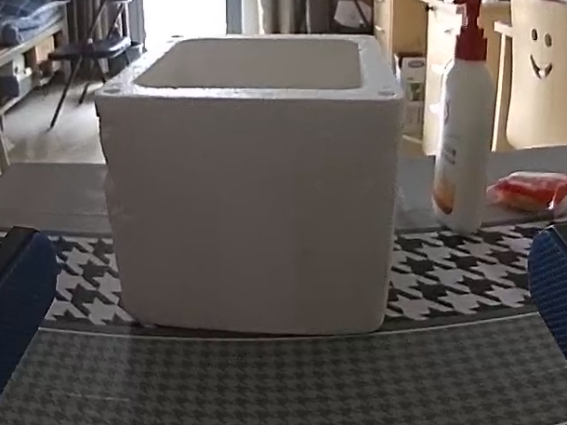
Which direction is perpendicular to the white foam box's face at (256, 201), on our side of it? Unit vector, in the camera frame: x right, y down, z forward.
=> x=-0.05, y=0.48, z=-0.87
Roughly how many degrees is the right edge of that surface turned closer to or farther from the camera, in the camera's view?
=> 6 degrees closer
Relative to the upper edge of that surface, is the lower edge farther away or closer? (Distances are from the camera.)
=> farther away
